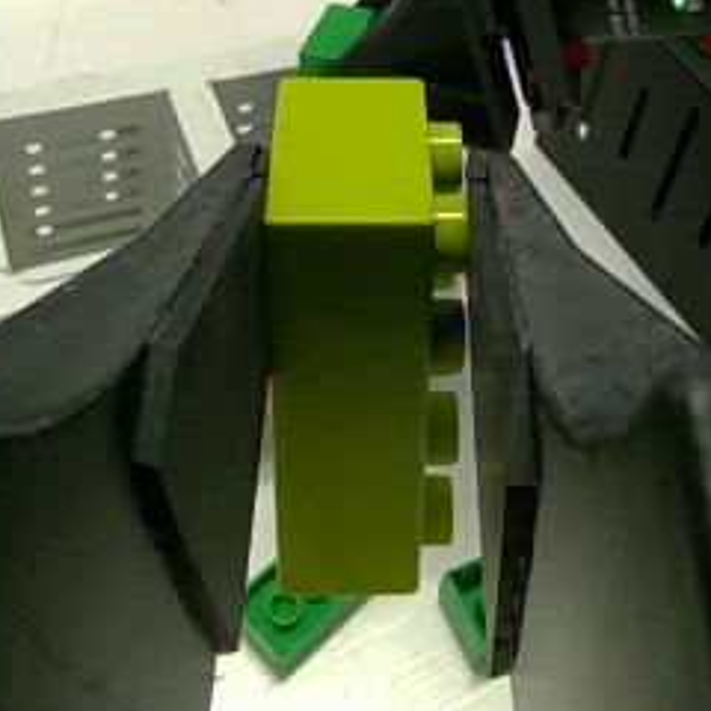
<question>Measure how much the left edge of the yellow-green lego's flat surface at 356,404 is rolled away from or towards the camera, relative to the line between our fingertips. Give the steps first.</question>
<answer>Normal (right, down, forward): [0.00, 0.70, -0.71]
Line between the fingertips: [1.00, 0.01, -0.06]
Result: 3 degrees towards the camera</answer>
